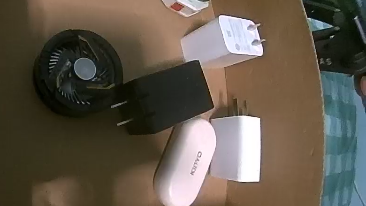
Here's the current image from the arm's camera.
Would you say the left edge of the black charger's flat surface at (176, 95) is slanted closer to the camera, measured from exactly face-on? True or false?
True
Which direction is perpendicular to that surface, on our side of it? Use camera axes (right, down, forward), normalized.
(0.55, -0.13, -0.82)
